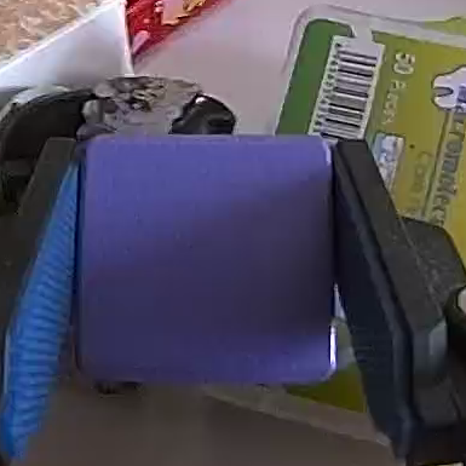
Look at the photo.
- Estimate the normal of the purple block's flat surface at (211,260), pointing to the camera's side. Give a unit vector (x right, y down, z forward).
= [0.00, -0.16, -0.99]
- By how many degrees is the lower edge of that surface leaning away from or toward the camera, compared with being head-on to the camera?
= 7° toward the camera
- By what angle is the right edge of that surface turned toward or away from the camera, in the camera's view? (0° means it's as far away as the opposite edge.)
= 2° toward the camera
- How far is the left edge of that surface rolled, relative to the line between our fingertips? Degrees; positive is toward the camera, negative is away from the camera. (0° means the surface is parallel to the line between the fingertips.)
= -3
